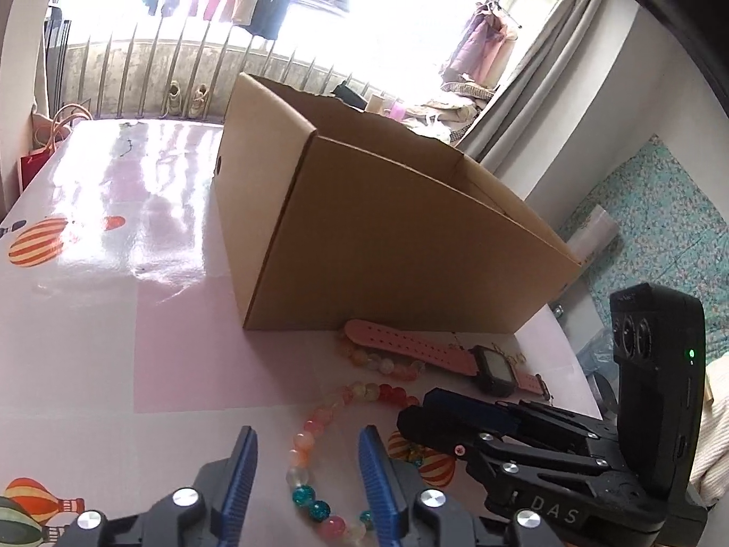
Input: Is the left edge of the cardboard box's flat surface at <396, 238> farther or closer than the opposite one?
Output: Closer
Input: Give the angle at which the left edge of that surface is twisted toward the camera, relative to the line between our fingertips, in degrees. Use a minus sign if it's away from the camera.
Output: 14
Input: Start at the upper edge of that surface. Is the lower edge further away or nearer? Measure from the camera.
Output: Further away
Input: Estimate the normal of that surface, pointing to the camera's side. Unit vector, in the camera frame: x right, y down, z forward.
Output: x=0.35, y=0.69, z=-0.63
